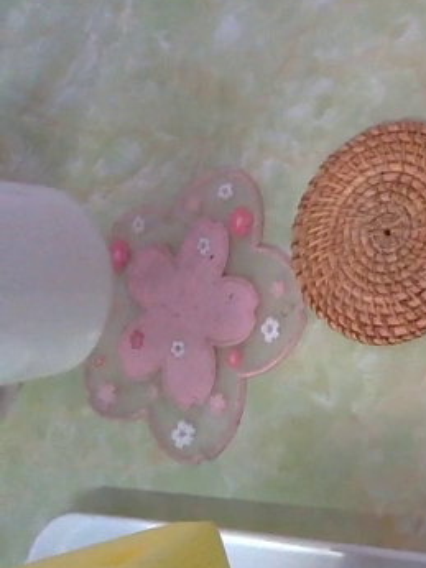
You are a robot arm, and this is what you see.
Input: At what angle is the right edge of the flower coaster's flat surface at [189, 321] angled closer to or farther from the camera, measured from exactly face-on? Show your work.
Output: Normal (right, down, forward): [-0.72, -0.17, -0.67]
Result: closer to the camera by 48 degrees
